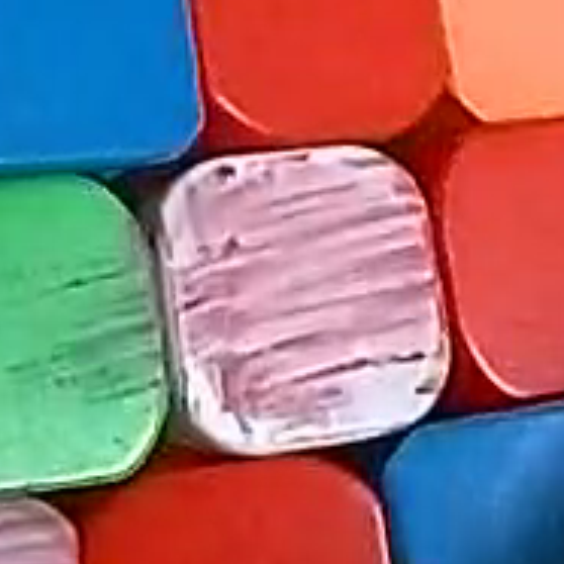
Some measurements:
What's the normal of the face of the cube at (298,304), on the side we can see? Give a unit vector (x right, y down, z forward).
[0.30, -0.14, -0.95]

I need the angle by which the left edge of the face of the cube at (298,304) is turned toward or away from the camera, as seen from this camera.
Toward the camera by 18 degrees.

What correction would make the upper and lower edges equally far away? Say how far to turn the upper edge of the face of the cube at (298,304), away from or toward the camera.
Turn it toward the camera by 8 degrees.

